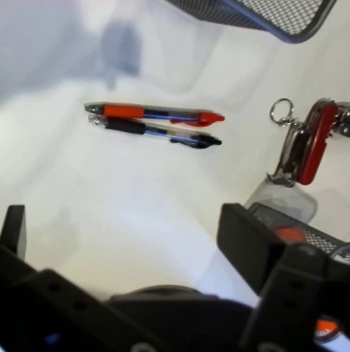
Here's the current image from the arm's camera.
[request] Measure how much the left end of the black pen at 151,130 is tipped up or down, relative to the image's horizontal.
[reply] 11° up
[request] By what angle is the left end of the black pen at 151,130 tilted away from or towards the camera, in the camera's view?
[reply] 33° towards the camera
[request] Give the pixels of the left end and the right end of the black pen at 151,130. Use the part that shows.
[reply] 88,117 and 221,144
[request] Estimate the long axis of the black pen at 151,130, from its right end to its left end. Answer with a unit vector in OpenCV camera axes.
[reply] x=-0.79, y=-0.13, z=-0.59
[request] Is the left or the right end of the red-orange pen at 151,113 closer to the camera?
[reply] the left end
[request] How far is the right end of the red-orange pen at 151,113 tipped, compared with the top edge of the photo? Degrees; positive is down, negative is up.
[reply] 5
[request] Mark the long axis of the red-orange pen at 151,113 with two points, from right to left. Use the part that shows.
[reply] 224,119 and 84,107
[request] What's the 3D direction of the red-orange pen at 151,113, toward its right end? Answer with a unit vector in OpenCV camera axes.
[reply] x=0.82, y=0.03, z=0.57
